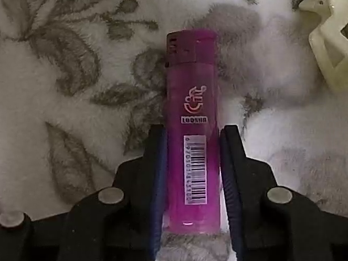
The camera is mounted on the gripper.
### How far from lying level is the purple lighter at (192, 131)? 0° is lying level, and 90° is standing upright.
5°

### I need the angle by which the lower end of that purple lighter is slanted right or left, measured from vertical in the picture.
Right by 1°

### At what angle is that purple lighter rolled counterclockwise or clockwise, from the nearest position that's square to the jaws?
Counterclockwise by 1°

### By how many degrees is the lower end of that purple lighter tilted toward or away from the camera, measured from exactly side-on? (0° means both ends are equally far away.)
Toward the camera by 7°

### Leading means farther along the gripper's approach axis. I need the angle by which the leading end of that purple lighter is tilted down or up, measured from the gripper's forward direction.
Up by 55°

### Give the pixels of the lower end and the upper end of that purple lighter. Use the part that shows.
(193, 233) and (191, 29)

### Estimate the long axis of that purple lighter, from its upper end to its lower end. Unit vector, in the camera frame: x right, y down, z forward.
(0.00, 0.99, -0.11)

